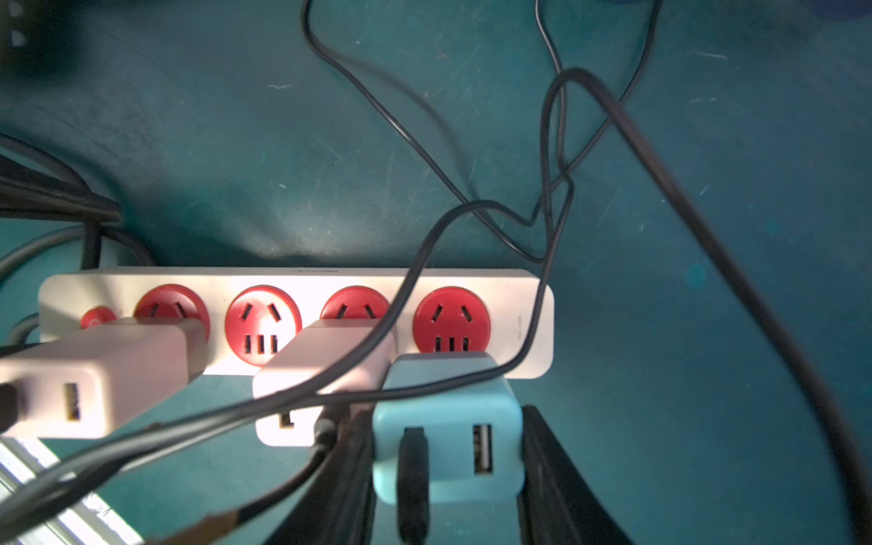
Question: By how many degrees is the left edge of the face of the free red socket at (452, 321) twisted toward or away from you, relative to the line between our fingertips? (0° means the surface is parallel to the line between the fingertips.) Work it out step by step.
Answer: Normal (right, down, forward): (0.00, 0.05, -1.00)
Line between the fingertips: (1.00, 0.01, 0.00)
Result: 0 deg

